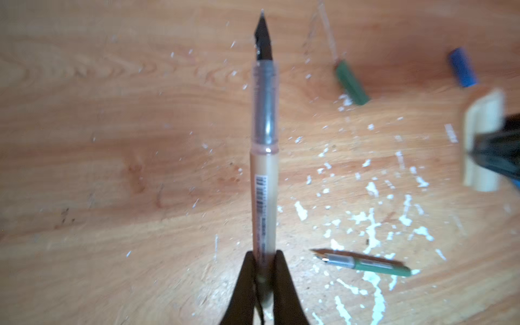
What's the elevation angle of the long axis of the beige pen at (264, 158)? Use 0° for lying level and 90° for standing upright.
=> 22°
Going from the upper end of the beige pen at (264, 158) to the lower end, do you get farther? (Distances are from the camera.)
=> yes
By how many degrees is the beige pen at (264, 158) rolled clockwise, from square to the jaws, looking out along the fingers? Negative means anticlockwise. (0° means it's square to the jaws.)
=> 1
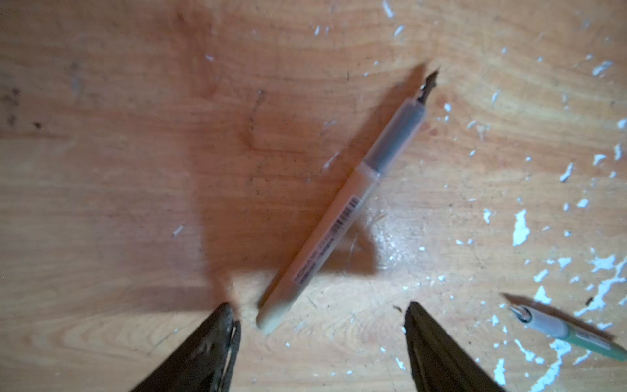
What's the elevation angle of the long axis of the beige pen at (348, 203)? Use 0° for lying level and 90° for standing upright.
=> 1°
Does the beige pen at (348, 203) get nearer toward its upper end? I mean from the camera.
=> yes
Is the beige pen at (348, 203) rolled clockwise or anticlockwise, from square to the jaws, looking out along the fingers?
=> clockwise
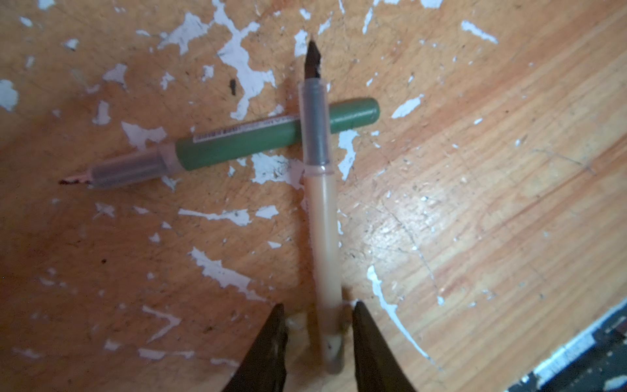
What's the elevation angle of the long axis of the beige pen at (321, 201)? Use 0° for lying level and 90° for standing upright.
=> 7°
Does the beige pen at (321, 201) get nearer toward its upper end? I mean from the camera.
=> yes
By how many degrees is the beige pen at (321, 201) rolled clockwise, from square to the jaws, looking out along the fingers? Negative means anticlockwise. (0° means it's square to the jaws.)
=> -5
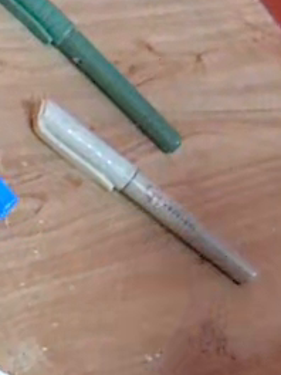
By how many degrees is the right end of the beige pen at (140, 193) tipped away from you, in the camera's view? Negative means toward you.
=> 16
